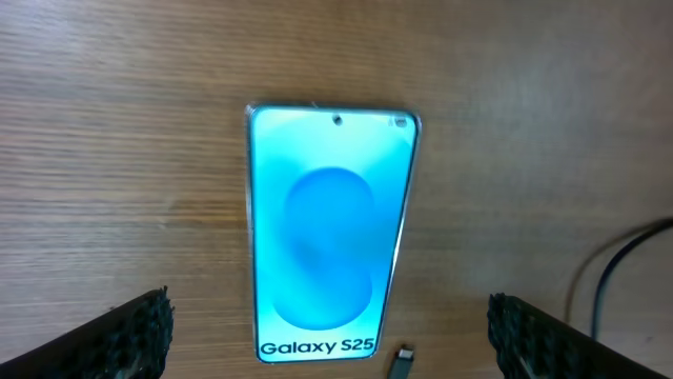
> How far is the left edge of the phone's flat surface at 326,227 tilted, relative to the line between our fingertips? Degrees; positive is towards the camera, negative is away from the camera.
8
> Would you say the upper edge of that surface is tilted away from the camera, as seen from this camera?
No
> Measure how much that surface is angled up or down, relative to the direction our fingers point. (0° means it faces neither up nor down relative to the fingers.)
0°
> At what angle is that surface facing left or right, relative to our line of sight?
8° right
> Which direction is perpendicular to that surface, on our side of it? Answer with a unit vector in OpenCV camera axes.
(0.14, 0.43, -0.89)
